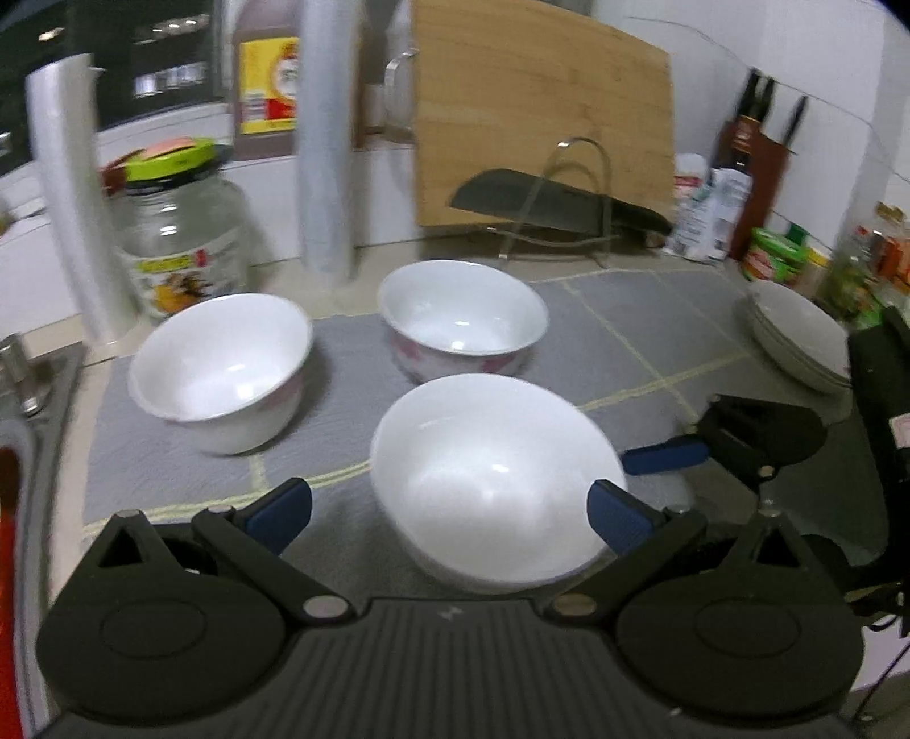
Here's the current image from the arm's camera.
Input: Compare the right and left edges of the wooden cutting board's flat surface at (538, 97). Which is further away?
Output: right
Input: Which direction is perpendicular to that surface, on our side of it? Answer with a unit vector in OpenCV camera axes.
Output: [0.44, 0.34, -0.83]
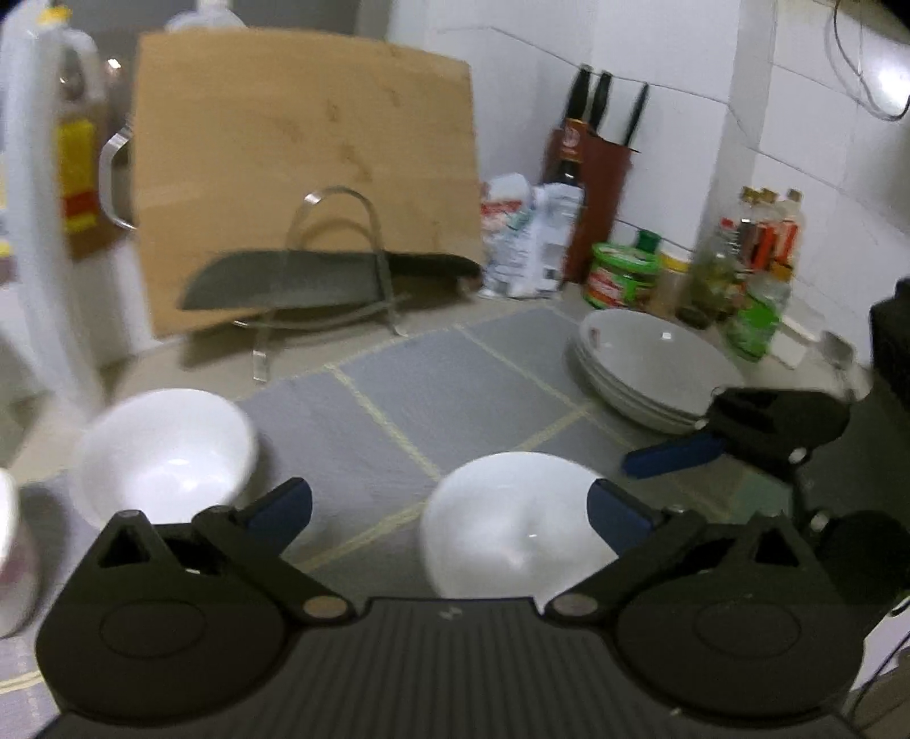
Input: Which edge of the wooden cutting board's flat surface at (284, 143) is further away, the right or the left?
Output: right
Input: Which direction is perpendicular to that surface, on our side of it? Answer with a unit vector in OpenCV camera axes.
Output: [0.69, 0.18, -0.70]
